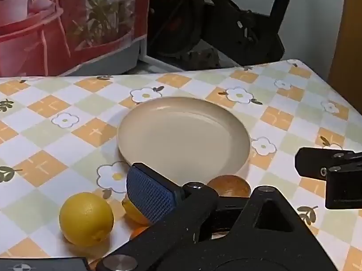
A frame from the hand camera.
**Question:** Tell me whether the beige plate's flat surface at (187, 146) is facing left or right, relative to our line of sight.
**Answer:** Right

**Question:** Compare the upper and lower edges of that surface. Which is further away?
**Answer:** Upper

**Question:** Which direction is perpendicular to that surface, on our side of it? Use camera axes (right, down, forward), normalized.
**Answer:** x=0.14, y=-0.75, z=-0.65

